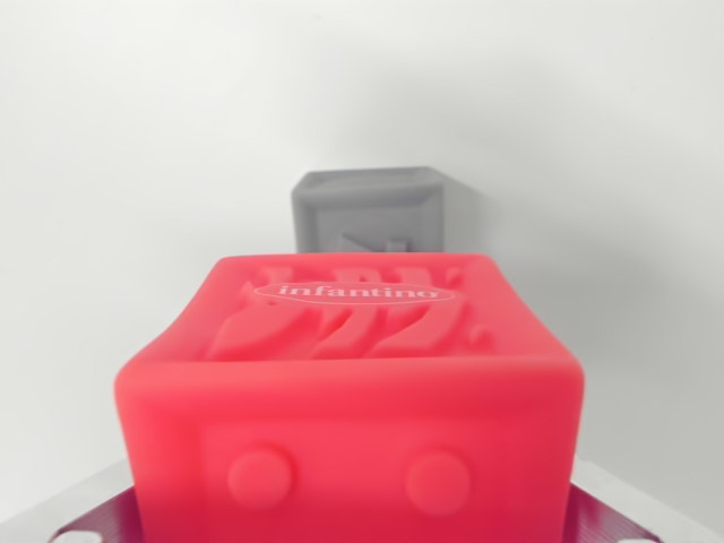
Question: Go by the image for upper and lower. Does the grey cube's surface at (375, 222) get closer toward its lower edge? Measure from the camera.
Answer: No

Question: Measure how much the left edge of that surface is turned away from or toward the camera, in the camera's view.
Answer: 2 degrees toward

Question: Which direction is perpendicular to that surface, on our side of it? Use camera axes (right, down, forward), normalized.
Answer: x=0.01, y=0.33, z=-0.94

